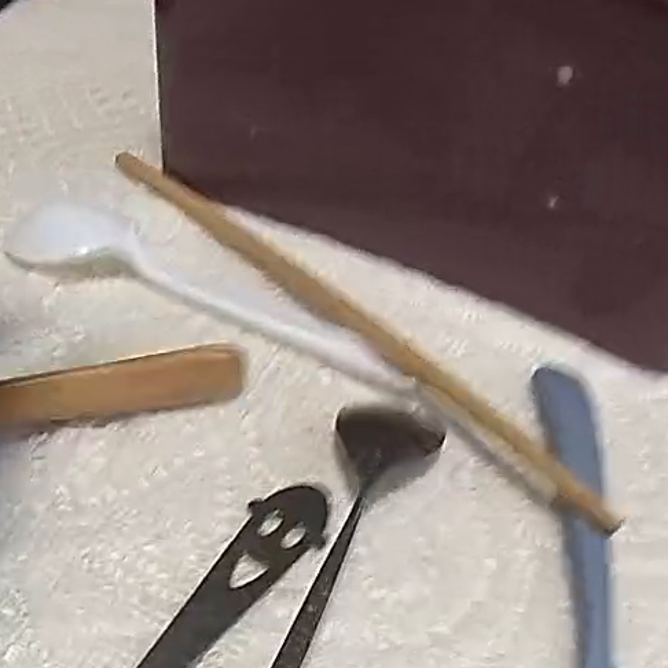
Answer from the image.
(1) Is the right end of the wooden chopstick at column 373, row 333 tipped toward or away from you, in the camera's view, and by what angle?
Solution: Toward by 37°.
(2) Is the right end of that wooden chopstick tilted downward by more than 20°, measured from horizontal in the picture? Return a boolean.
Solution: True
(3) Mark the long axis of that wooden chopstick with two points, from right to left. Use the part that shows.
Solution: column 614, row 532 and column 116, row 157
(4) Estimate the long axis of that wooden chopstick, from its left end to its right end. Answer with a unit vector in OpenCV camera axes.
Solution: (0.66, 0.51, -0.56)
